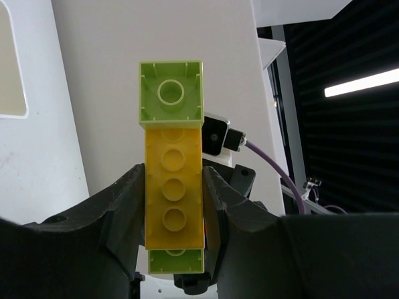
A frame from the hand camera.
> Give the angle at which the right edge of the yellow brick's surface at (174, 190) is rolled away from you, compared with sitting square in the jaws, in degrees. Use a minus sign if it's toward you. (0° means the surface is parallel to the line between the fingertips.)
4
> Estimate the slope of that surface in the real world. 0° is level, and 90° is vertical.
87°.
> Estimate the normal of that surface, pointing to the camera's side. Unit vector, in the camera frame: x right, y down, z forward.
x=0.10, y=-0.12, z=-0.99
